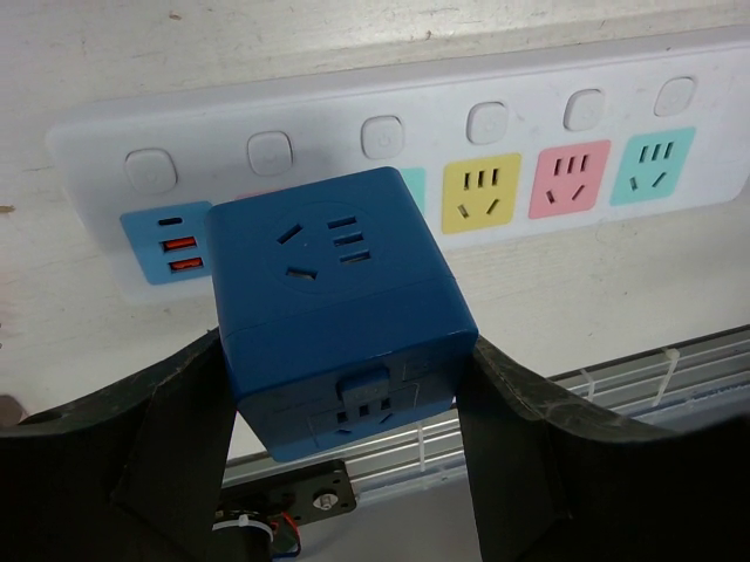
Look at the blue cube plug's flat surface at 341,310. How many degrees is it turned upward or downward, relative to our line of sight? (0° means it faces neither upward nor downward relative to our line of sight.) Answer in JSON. {"direction": "up", "degrees": 28}
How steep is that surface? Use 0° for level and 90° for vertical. 70 degrees
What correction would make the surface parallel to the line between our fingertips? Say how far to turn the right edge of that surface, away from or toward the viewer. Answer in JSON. {"turn": "away", "degrees": 1}
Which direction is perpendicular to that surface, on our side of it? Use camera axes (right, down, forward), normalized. [-0.01, -0.52, -0.85]
